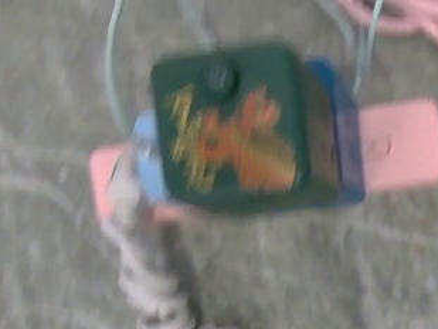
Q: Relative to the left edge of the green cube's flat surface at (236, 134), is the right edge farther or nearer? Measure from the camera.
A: nearer
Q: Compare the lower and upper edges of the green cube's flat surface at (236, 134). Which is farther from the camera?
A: upper
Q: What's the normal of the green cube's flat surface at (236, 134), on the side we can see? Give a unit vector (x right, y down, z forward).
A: x=-0.37, y=-0.15, z=-0.91
